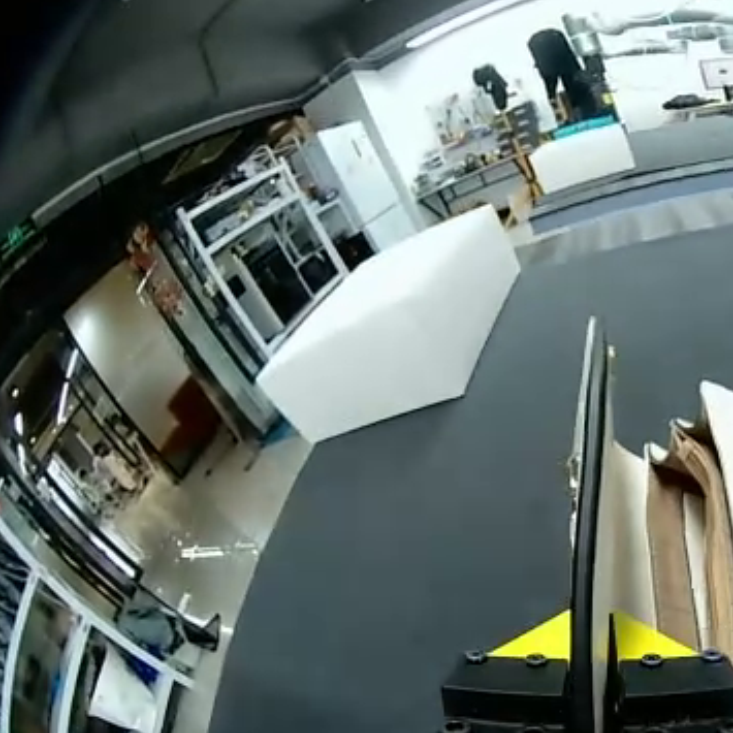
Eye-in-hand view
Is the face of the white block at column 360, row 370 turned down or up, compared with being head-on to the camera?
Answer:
Down.
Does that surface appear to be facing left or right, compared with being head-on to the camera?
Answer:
Left.
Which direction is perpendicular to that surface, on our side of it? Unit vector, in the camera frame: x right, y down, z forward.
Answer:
x=-0.43, y=0.55, z=-0.72
